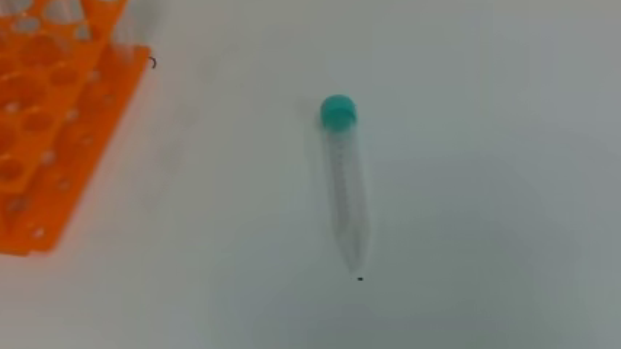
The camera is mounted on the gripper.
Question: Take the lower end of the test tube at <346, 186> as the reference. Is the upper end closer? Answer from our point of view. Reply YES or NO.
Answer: NO

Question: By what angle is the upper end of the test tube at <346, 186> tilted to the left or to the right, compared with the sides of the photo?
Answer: 6 degrees to the left

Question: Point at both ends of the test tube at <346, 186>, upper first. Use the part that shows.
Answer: <337, 96> and <356, 273>

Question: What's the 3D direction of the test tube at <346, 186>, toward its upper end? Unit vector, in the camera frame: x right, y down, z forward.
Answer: [-0.05, -0.71, 0.70]

